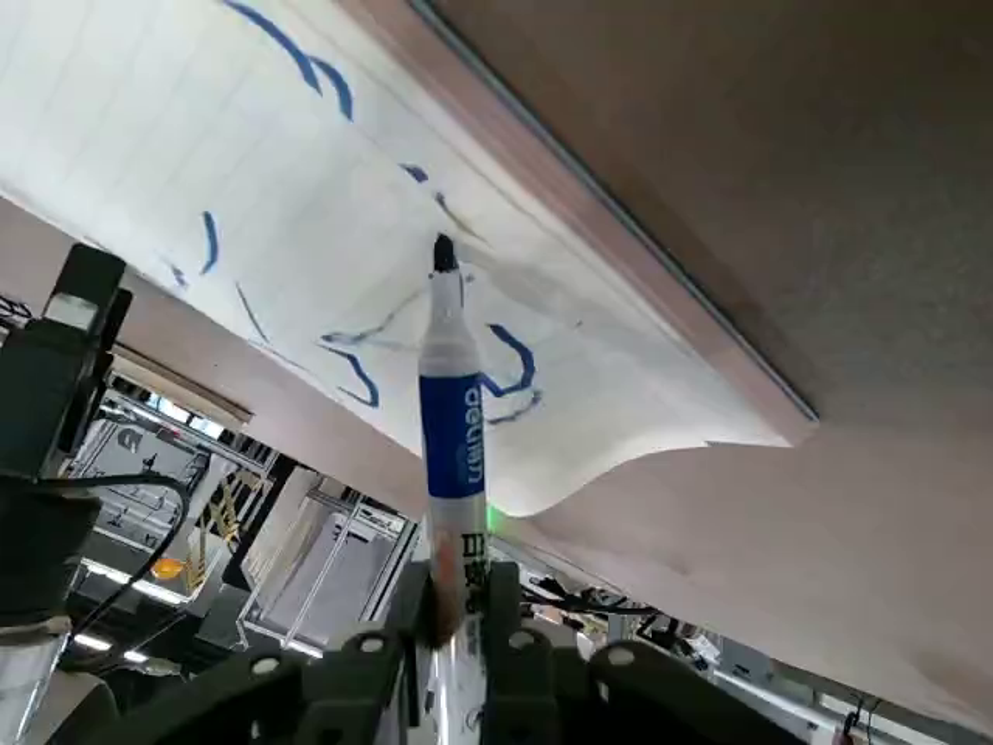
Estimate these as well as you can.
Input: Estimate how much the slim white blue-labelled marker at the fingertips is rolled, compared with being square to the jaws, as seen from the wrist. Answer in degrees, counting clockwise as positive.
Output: -1
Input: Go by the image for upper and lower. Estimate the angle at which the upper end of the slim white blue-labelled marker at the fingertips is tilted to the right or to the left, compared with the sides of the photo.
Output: 3° left.
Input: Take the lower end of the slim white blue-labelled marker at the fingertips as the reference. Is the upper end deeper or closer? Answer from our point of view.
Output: Closer.
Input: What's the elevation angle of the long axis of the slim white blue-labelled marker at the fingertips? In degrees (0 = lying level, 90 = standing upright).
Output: 50°.
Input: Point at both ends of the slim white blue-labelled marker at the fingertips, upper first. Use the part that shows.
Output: (442,235) and (467,743)
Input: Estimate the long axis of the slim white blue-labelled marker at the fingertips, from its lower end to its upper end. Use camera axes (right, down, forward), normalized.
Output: [-0.03, -0.98, -0.19]
